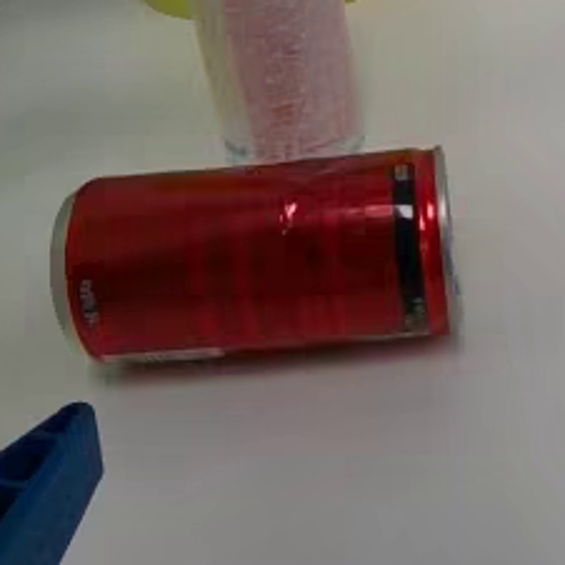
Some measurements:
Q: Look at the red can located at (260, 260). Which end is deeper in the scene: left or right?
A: left
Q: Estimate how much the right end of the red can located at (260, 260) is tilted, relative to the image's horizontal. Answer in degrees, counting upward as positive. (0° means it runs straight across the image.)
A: 5
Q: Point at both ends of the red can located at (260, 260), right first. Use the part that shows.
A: (453, 242) and (51, 280)
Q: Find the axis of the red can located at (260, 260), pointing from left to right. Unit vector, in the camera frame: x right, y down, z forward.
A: (0.98, -0.08, -0.20)
